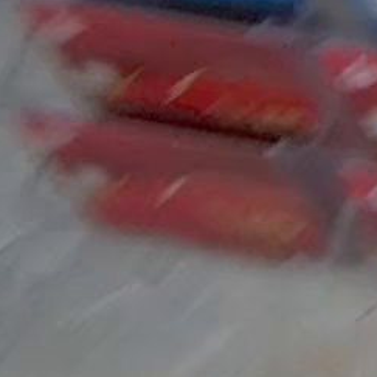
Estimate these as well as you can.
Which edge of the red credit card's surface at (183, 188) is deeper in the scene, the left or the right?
the left edge
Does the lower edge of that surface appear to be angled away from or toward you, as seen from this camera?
away from me
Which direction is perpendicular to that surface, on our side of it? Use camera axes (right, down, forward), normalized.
[-0.61, 0.68, -0.41]
